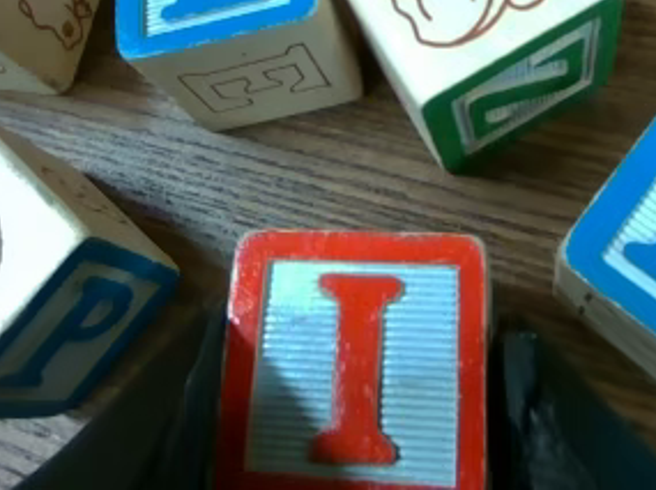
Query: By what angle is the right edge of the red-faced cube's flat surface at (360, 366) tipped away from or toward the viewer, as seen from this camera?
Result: toward by 7°
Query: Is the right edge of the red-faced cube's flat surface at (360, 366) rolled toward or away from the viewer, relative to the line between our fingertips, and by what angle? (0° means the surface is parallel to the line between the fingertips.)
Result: toward by 6°
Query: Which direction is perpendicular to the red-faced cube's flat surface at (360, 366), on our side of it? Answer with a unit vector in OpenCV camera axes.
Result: x=-0.15, y=-0.19, z=-0.97
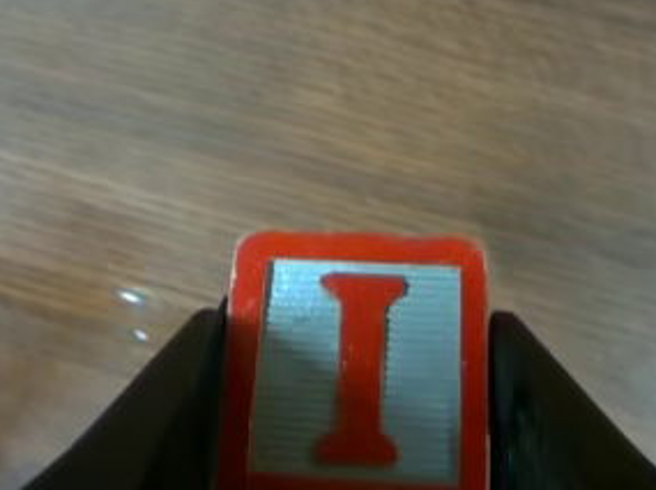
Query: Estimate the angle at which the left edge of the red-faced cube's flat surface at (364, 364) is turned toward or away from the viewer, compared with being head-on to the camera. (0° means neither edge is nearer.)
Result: away by 1°
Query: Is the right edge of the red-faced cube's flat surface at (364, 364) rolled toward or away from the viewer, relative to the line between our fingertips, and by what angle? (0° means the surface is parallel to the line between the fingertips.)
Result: toward by 2°
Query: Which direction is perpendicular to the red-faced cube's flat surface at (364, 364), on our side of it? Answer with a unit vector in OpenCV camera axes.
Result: x=-0.07, y=-0.11, z=-0.99
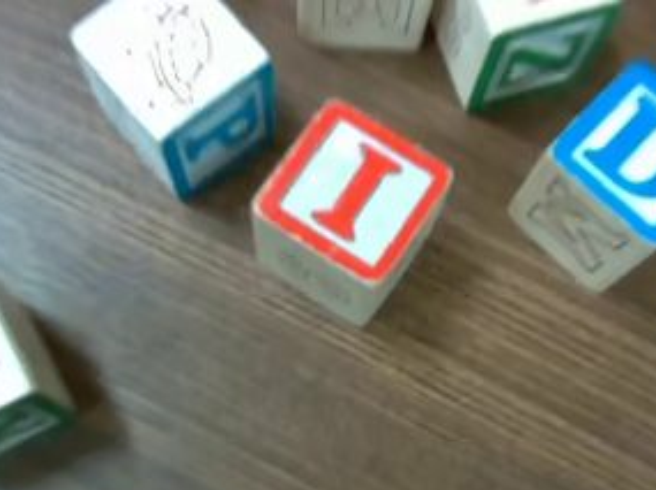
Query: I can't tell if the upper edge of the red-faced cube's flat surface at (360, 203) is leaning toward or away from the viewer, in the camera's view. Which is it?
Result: away
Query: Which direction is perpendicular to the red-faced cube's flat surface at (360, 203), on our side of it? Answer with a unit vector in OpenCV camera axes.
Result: x=0.02, y=-0.37, z=-0.93
